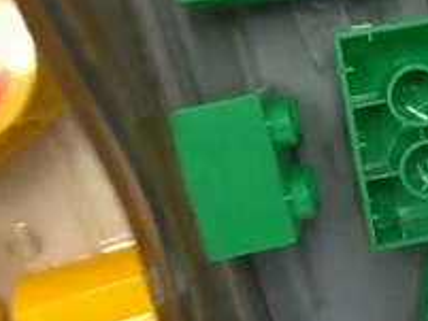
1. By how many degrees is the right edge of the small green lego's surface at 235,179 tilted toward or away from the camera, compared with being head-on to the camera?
5° toward
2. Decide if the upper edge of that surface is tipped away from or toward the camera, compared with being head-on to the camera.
Toward
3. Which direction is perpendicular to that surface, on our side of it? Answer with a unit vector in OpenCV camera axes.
x=-0.10, y=0.15, z=-0.98
